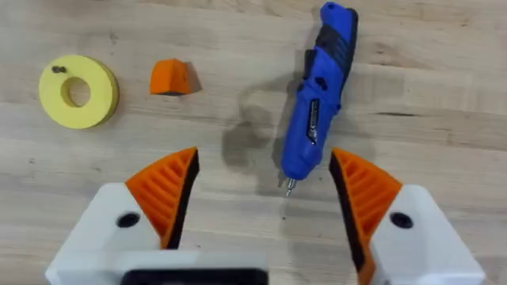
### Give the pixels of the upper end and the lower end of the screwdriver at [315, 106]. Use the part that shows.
[345, 5] and [288, 197]

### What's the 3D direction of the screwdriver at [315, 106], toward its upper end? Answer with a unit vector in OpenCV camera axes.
(0.27, -0.96, -0.09)

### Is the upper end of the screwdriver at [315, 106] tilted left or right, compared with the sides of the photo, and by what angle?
right by 17 degrees

